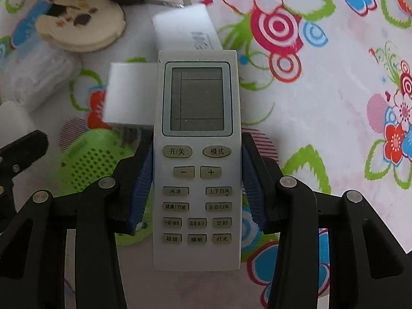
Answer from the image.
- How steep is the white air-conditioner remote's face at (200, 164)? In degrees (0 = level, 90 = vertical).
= 2°
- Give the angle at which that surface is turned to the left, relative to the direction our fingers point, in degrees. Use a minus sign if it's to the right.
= 2
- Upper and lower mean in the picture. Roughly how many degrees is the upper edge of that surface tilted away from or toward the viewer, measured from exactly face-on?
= 0°
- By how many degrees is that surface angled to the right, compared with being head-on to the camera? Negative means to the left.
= 0
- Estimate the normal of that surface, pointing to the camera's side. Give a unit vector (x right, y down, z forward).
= [0.02, -0.04, -1.00]
